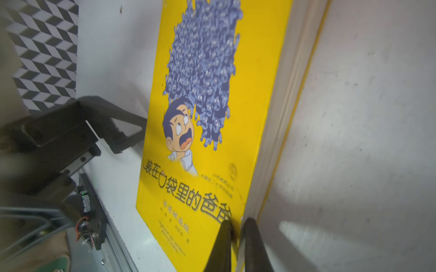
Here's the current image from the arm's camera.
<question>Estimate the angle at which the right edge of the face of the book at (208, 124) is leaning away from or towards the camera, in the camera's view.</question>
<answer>Towards the camera by 46 degrees.</answer>
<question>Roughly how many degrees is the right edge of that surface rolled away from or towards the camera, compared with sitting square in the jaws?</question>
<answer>Towards the camera by 40 degrees.</answer>
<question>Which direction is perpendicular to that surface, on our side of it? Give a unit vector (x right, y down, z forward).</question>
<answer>x=-0.68, y=-0.01, z=-0.73</answer>
